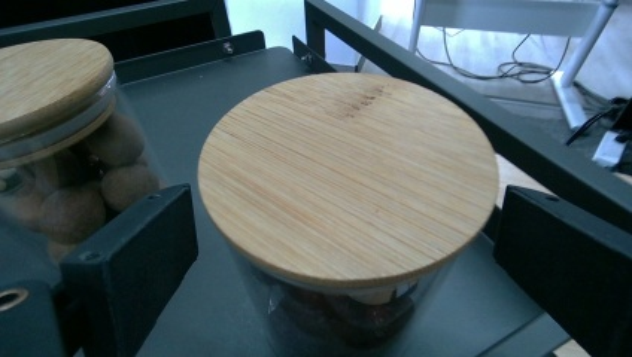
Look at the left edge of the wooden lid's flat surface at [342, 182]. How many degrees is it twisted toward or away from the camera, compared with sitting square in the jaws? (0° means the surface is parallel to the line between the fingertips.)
3 degrees away.
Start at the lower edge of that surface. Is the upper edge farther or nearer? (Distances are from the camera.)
Farther.
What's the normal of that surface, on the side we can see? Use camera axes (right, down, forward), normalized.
(-0.04, -0.69, -0.72)
